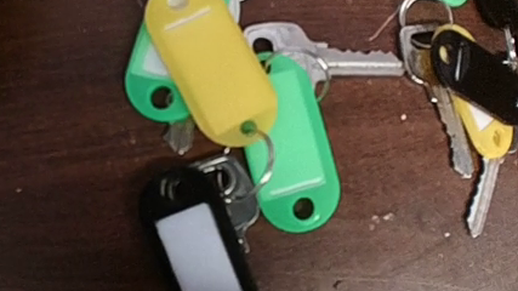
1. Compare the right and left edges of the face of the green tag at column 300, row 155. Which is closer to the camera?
left
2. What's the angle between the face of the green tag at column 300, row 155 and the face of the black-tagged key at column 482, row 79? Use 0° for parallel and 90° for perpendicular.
5 deg
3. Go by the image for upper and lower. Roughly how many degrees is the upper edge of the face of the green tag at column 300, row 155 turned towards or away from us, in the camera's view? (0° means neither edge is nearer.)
3 deg away
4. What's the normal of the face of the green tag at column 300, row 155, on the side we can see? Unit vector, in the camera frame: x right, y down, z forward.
(0.18, -0.07, -0.98)
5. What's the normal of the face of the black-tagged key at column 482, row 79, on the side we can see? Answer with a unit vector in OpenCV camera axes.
(0.26, -0.09, -0.96)
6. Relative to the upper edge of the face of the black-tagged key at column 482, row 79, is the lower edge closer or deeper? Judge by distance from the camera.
closer
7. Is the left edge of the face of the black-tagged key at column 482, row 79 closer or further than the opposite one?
closer
